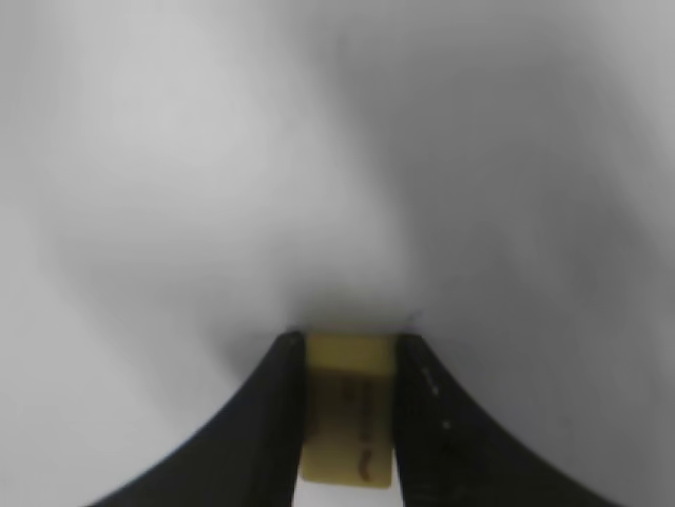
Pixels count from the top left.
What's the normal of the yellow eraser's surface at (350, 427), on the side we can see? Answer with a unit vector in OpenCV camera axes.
(-0.13, 0.33, -0.93)
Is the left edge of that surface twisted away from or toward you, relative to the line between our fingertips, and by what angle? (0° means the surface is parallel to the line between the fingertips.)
7 degrees away from me.
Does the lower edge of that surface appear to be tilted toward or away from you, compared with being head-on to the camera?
Away from me.
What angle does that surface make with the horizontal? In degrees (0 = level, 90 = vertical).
5 degrees.
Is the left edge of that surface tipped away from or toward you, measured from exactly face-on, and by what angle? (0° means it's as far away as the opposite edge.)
8 degrees away from me.
